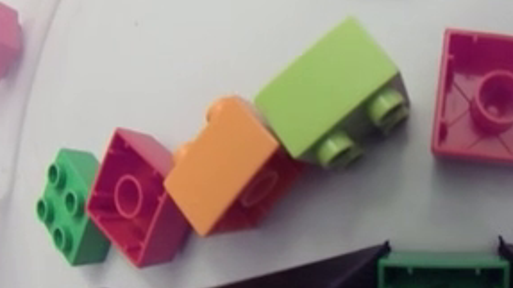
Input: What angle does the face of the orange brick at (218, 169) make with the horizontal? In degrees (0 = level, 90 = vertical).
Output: 1 deg
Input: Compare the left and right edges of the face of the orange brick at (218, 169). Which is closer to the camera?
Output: right
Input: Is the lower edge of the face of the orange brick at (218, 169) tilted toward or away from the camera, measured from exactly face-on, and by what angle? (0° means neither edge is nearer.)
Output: toward by 4 deg
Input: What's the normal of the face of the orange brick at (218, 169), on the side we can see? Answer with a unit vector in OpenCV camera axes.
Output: x=-0.42, y=-0.12, z=-0.90
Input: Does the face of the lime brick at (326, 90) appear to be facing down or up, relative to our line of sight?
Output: up
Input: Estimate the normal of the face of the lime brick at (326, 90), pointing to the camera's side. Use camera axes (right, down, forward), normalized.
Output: x=-0.44, y=-0.12, z=-0.89
